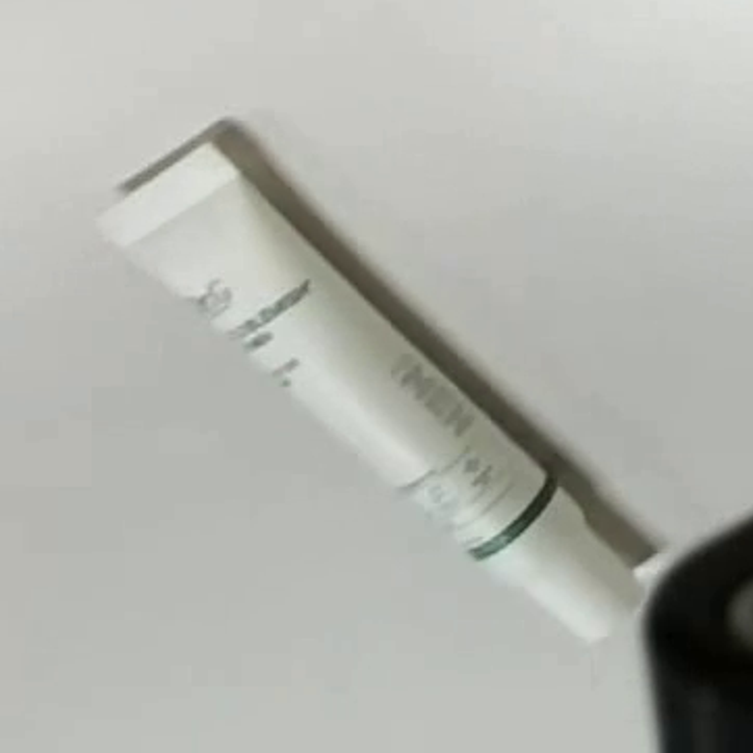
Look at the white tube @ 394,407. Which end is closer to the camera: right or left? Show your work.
Ends: left 145,178; right 625,620
Axis, right to left (right, down, forward): x=-0.68, y=-0.70, z=-0.22
Result: left
